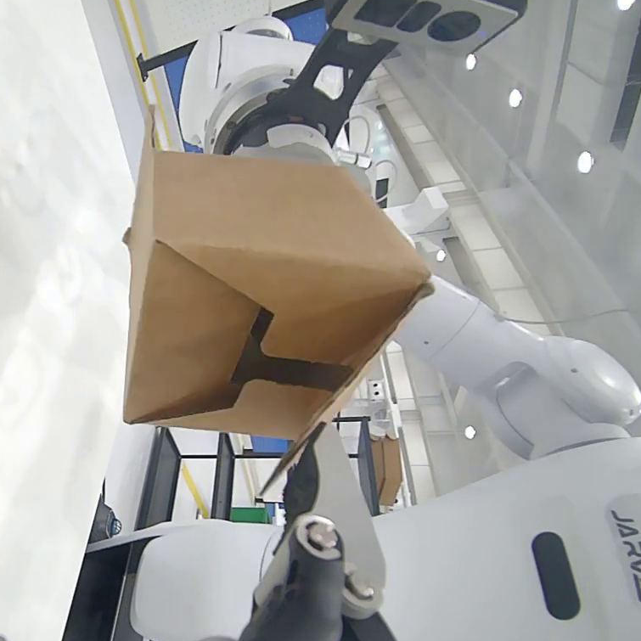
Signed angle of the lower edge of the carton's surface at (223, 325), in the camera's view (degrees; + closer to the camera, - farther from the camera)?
-38
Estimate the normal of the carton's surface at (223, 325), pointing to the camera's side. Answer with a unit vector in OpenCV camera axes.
[0.21, 0.62, -0.76]
